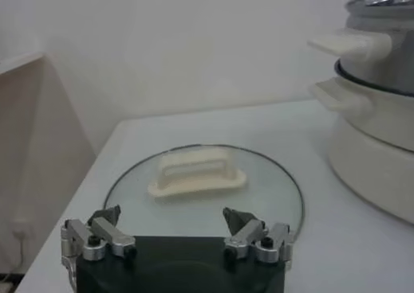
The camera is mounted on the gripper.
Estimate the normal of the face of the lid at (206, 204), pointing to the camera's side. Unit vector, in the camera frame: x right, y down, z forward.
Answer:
x=-0.09, y=-0.85, z=-0.52
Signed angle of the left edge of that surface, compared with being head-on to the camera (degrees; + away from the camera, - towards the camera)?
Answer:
6
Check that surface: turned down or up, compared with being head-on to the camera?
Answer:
Up
